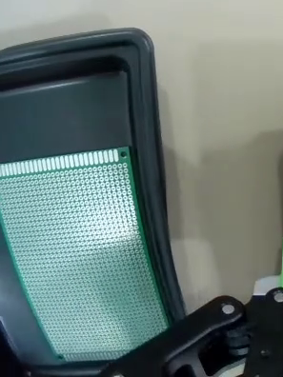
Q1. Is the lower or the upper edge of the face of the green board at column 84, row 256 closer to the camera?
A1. Upper.

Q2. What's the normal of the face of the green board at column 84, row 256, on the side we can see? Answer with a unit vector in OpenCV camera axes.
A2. [-0.07, 0.27, -0.96]

